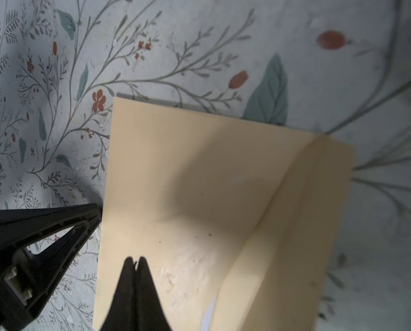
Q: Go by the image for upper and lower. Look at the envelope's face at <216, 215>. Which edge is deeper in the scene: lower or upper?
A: the lower edge
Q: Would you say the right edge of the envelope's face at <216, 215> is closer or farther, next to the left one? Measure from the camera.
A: closer
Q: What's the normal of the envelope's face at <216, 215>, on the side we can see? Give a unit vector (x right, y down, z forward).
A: (-0.26, 0.18, -0.95)
